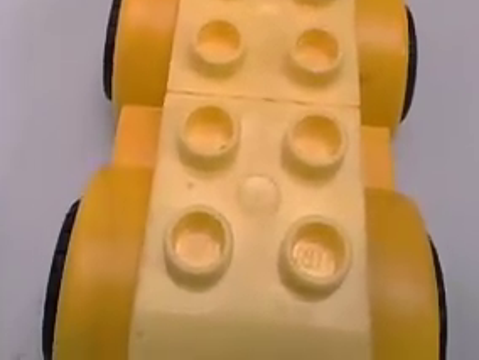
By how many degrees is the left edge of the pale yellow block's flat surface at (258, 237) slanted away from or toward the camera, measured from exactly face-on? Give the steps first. Normal (right, down, forward): (0.02, -0.33, -0.95)
Result: 3° toward the camera
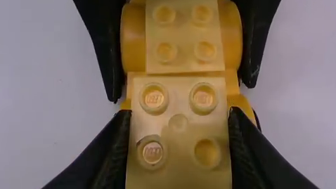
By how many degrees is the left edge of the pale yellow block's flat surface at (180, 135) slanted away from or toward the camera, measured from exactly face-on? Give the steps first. Normal (right, down, forward): (0.00, -0.22, -0.98)
Result: 2° toward the camera
